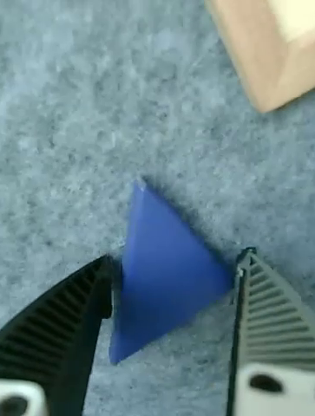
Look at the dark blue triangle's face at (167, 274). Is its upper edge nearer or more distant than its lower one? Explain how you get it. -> Normal (right, down, forward): (0.20, 0.42, -0.89)
Result: Nearer
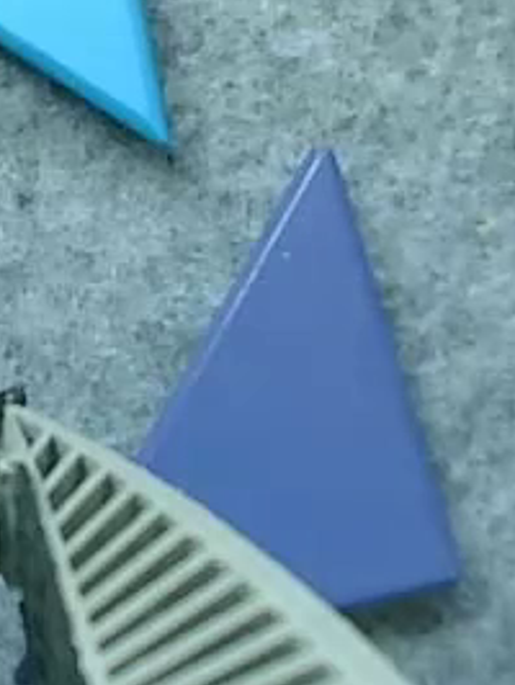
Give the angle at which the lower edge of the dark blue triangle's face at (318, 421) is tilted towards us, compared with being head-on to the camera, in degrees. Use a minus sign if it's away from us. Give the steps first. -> Normal (right, down, forward): (-0.02, 0.01, -1.00)
Result: -4
